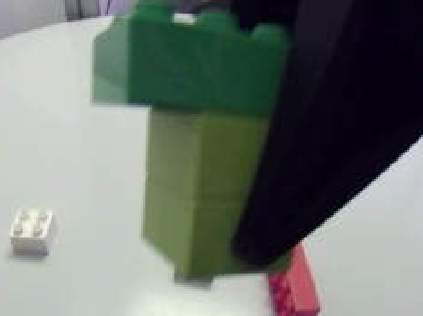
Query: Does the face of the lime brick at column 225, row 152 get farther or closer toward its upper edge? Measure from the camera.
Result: closer
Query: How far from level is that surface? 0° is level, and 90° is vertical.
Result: 63°
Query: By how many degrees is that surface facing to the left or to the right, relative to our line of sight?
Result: 30° right
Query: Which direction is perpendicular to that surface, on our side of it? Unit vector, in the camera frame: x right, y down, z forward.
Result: [0.46, 0.14, -0.87]
